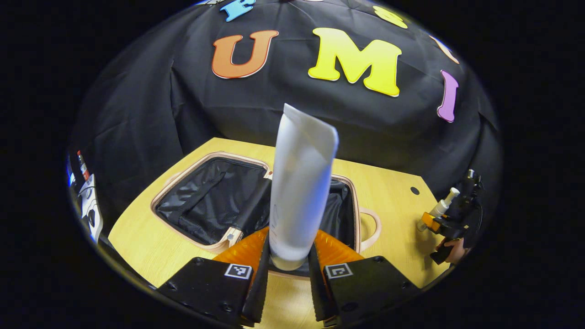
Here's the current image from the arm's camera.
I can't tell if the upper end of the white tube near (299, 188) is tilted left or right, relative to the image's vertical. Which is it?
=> Right
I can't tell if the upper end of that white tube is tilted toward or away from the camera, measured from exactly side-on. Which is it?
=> Toward
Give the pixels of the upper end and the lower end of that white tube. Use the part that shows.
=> (309, 105) and (285, 270)
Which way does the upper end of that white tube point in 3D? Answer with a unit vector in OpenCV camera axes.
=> x=0.10, y=-0.96, z=-0.24
